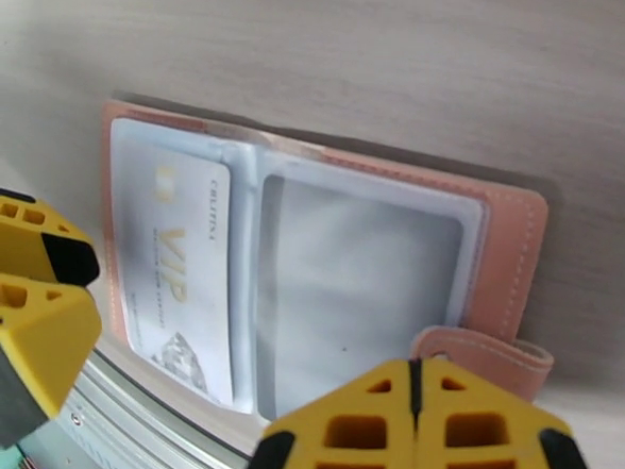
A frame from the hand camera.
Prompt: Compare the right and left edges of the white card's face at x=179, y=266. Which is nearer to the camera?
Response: Right.

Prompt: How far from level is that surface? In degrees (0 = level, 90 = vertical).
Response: 1 degree.

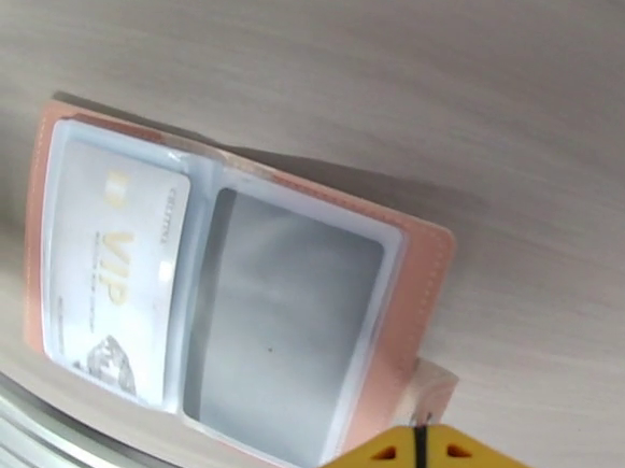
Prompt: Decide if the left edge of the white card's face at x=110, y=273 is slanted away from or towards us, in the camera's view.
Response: Away.

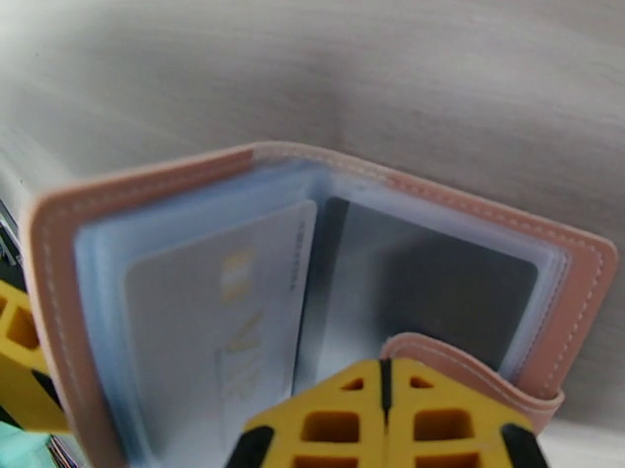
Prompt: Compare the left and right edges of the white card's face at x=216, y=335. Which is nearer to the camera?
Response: Left.

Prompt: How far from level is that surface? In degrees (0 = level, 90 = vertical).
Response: 84 degrees.

